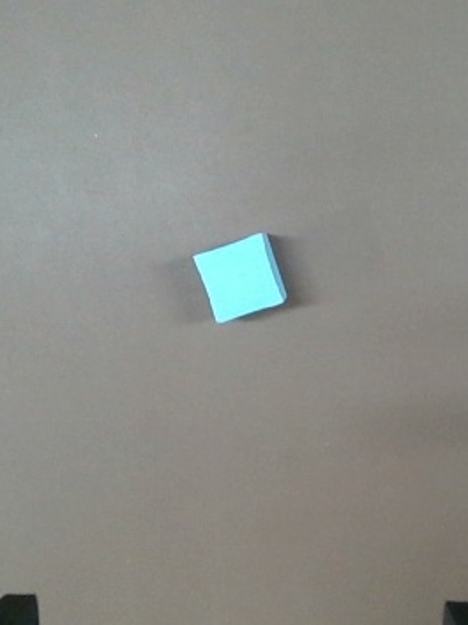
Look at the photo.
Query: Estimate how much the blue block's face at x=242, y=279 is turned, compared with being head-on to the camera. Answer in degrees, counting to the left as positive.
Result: 5
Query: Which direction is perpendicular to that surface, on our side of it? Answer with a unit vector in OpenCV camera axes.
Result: [-0.10, 0.08, -0.99]
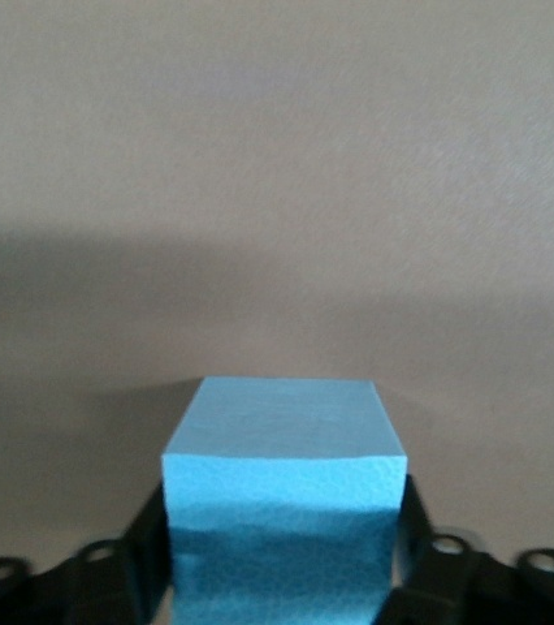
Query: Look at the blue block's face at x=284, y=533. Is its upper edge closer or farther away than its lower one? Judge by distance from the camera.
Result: closer
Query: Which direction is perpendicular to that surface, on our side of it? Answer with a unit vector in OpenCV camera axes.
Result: [0.00, 0.20, -0.98]
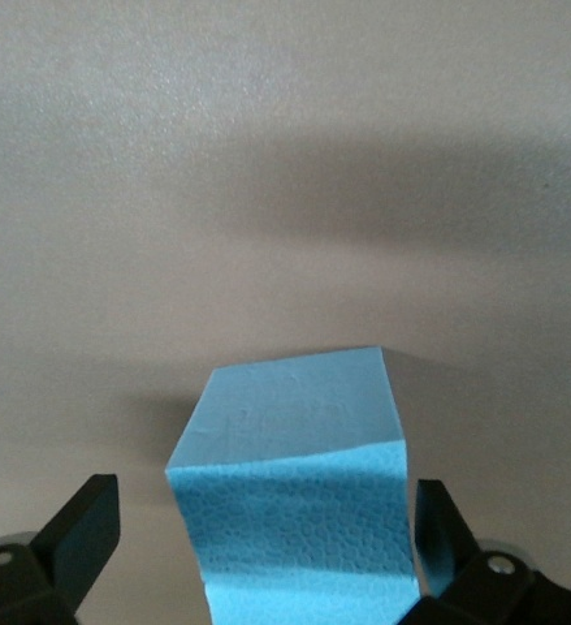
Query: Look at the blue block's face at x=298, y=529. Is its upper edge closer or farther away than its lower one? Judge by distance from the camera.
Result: closer
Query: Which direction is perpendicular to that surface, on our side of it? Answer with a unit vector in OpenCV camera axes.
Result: [-0.06, 0.27, -0.96]
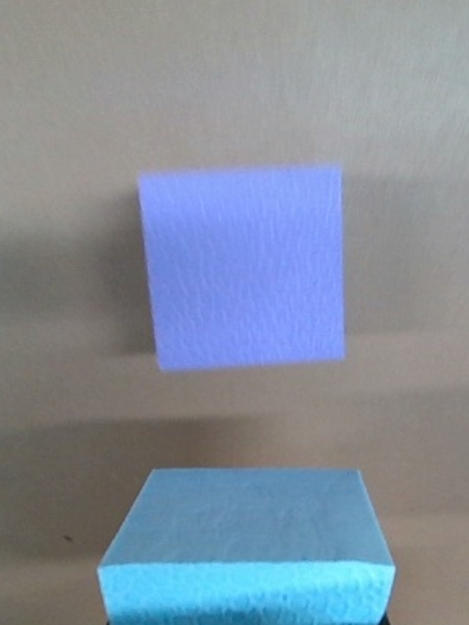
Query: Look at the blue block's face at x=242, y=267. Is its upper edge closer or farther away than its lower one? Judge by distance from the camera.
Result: closer
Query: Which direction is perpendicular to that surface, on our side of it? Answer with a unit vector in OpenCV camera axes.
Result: [-0.03, 0.22, -0.98]
